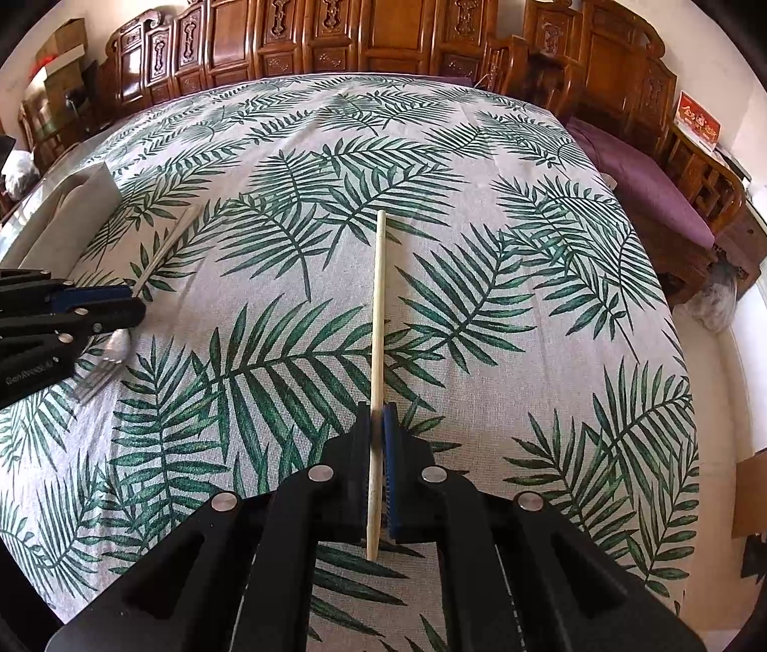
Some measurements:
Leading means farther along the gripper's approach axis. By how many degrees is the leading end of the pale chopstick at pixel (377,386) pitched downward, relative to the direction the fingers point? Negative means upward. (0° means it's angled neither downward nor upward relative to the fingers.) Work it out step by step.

Ends: upper (379,210); lower (375,561)
Axis, lower to upper (right, down, forward): [0.00, -0.84, 0.54]
Fingers: [-0.02, -0.22, 0.98]
Result: -45

